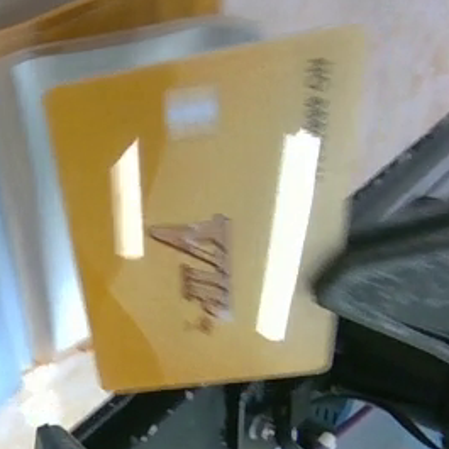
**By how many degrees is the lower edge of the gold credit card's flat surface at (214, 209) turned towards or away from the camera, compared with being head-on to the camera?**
32 deg away from the camera.

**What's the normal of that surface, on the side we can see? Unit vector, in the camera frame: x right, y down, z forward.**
x=0.13, y=0.54, z=-0.83

